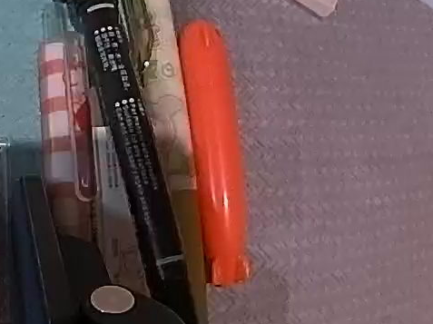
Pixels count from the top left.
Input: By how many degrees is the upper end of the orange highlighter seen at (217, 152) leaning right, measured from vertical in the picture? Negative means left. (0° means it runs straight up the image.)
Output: -7
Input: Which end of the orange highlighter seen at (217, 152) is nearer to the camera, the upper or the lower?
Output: Lower.
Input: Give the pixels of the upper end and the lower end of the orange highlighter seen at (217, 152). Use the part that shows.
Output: (197, 20) and (228, 284)
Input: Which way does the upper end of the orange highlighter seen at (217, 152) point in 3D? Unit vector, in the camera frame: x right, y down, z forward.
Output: (-0.13, -0.98, 0.16)
